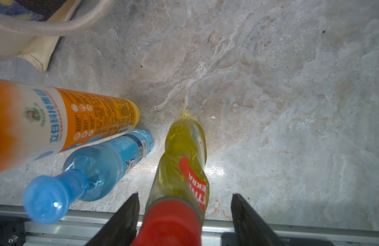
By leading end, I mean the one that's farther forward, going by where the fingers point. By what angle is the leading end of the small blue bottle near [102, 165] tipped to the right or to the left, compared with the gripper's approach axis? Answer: right by 8°
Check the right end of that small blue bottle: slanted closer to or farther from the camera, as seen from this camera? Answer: farther
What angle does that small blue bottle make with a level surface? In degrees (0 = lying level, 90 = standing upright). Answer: 83°
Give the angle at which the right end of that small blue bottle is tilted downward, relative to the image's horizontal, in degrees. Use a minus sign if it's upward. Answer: -33
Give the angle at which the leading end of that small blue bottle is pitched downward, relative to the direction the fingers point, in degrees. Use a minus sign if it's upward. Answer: 17
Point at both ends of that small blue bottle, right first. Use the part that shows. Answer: [150, 135] and [27, 213]
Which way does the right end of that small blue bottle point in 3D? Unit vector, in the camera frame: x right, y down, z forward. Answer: [0.14, -0.17, 0.98]
